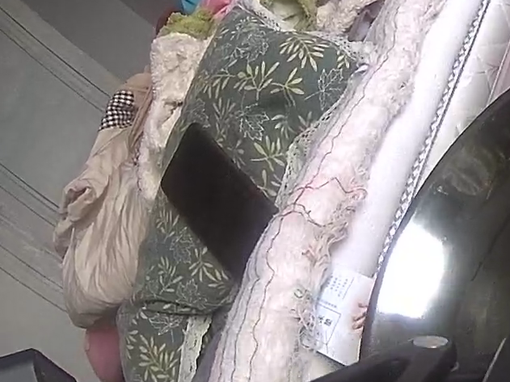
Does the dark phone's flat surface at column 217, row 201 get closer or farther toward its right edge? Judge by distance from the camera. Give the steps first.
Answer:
Normal (right, down, forward): [-0.63, 0.00, -0.77]
Result: Closer
